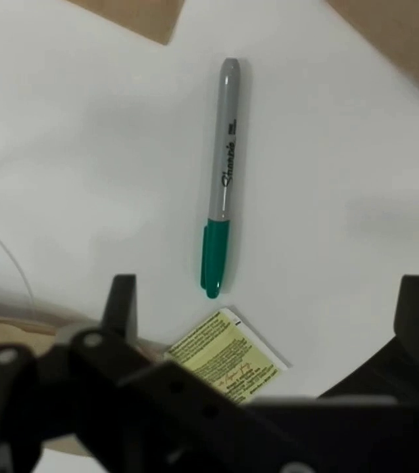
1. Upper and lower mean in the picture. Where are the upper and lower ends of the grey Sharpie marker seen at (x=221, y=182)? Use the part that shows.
(x=232, y=58) and (x=210, y=297)
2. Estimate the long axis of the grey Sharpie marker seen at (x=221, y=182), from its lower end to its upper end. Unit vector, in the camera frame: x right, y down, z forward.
x=0.08, y=-0.95, z=-0.29
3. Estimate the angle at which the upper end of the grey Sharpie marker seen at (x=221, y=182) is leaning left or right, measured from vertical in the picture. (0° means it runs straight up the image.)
5° right
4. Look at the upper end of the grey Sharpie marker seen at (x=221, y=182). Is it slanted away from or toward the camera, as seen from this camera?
toward
